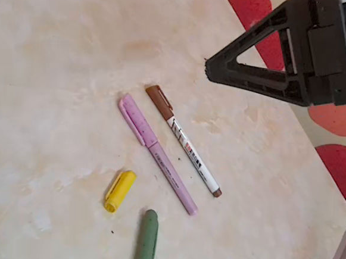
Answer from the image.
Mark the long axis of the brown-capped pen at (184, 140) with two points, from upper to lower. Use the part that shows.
(150, 85) and (218, 196)
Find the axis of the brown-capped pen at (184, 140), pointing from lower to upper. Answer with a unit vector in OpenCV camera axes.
(-0.55, -0.83, 0.00)
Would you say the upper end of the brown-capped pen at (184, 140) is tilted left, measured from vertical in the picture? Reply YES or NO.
YES
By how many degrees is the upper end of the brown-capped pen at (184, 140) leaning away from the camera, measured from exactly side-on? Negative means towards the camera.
-2
